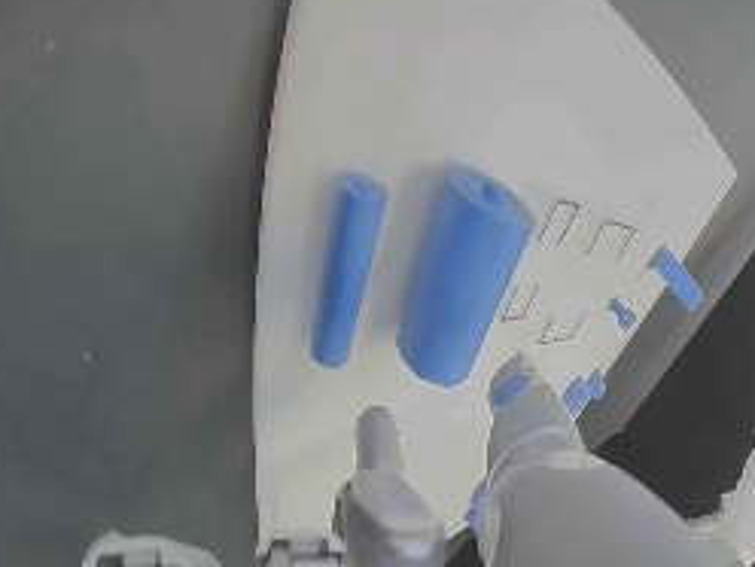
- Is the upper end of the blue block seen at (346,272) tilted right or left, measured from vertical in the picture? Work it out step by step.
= Ends: upper (368,177); lower (328,366)
Result: Right.
